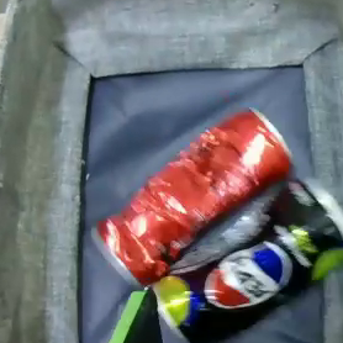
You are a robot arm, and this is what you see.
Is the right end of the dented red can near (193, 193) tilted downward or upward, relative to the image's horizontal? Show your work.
Ends: right (274, 127); left (113, 260)
Result: upward
